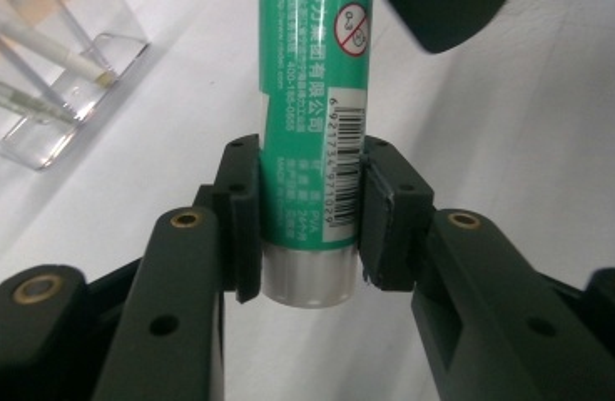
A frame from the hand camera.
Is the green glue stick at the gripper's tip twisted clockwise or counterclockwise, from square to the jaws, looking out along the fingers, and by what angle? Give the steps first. Ends: upper (317,0); lower (308,306)
Axis, lower to upper (right, down, forward): [0.03, -0.97, -0.24]
Fingers: [-0.07, -0.30, 0.95]
Result: 0°
